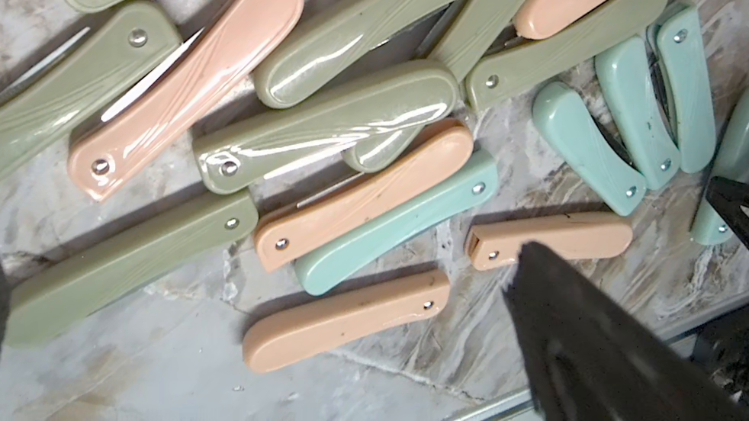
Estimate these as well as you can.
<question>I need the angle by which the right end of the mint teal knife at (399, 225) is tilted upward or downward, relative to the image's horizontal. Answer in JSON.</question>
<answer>{"direction": "up", "degrees": 29}</answer>
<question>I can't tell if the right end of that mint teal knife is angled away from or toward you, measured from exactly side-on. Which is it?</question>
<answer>Away</answer>
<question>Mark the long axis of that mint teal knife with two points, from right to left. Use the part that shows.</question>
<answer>(500, 168) and (299, 282)</answer>
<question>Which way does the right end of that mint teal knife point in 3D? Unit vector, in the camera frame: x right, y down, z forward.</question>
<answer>x=0.87, y=-0.45, z=0.17</answer>
